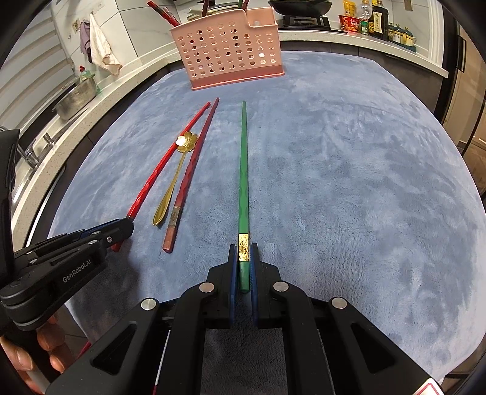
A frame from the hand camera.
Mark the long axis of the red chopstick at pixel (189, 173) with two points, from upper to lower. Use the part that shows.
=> (218, 97) and (166, 252)
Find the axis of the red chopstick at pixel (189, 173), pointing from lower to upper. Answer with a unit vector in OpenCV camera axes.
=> (0.08, -0.82, 0.56)
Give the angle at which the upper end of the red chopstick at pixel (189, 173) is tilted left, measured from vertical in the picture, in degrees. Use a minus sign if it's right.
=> -19
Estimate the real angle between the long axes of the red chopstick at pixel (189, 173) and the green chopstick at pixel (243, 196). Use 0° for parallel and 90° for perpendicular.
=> 5°.
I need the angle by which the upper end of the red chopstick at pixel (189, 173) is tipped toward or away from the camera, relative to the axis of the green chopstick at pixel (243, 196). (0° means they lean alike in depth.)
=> 3° toward the camera.
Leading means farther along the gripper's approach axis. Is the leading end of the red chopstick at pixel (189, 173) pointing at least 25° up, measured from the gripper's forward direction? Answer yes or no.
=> Yes.
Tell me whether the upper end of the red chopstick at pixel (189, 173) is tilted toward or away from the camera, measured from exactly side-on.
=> Away from the camera.
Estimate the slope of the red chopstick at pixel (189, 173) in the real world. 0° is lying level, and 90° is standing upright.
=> 1°.
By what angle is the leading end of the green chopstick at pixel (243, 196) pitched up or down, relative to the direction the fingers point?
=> 41° up.
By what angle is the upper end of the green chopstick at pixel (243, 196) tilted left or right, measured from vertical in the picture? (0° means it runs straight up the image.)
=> 0°.
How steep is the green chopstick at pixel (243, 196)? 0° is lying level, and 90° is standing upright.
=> 1°.
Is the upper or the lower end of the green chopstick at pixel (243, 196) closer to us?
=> The lower end.
